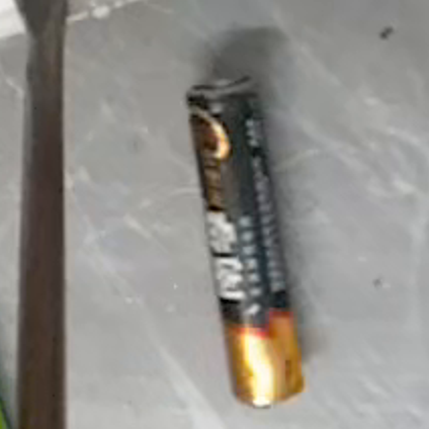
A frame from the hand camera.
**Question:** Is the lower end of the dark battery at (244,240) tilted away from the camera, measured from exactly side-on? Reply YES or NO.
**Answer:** YES

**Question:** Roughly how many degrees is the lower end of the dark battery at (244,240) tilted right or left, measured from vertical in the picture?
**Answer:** 9° right

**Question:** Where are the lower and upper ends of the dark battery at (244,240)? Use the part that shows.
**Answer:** (270,405) and (219,78)

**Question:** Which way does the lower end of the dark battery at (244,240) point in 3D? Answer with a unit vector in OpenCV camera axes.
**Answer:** (0.16, 0.97, 0.19)

